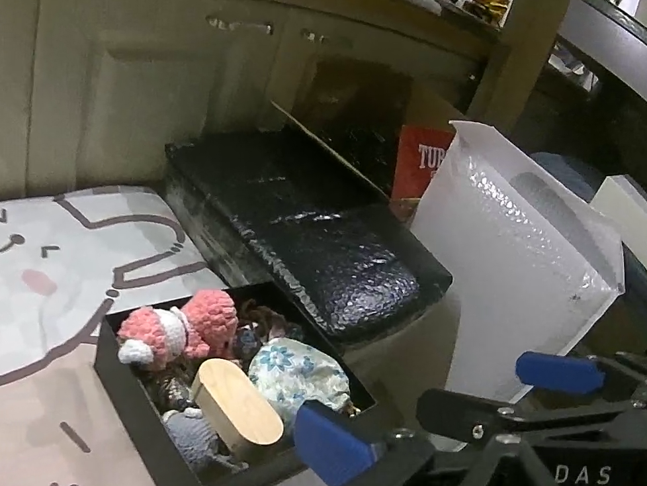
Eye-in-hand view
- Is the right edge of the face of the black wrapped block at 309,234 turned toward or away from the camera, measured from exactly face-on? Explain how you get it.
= Normal (right, down, forward): [0.34, -0.72, -0.61]
Result: away
